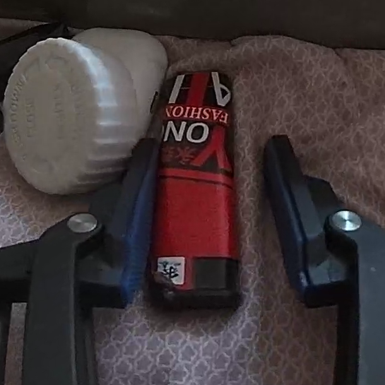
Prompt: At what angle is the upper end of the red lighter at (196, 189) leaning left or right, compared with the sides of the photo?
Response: Right by 2°.

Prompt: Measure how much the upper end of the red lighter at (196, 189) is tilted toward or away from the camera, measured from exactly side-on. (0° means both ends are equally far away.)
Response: Away from the camera by 24°.

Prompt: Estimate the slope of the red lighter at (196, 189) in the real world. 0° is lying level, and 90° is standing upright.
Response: 3°.

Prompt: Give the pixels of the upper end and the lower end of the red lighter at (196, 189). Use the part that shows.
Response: (201, 71) and (192, 307)

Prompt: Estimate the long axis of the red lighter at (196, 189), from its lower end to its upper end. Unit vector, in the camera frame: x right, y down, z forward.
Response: x=0.04, y=-0.93, z=0.37

